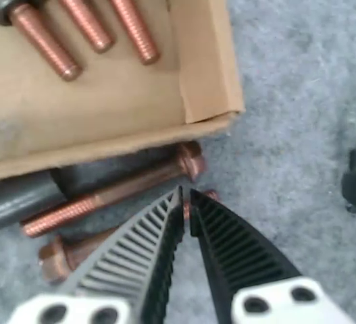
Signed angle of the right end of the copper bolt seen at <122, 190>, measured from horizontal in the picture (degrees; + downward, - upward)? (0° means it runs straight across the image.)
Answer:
-23
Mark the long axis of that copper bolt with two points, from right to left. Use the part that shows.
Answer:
<203, 155> and <24, 232>
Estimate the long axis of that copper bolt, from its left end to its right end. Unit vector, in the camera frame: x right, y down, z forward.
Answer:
(0.91, -0.39, 0.16)
